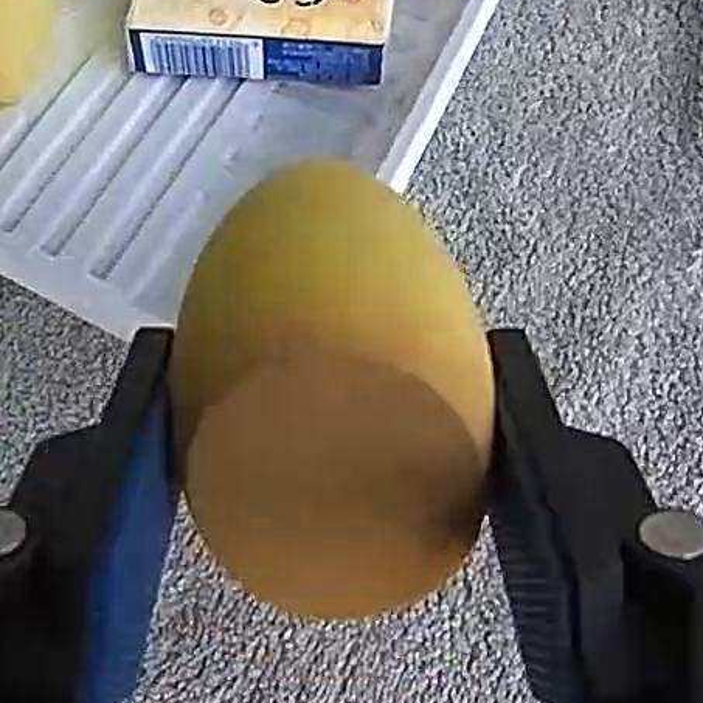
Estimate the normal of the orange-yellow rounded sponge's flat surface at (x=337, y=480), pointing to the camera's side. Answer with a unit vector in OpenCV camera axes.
(-0.04, 0.47, -0.88)
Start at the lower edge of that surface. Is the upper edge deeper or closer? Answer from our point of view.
closer
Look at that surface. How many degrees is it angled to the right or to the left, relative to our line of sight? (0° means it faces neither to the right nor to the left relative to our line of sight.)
4° to the left
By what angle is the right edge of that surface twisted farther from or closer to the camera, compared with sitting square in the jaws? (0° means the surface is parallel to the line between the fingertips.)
4° closer to the camera
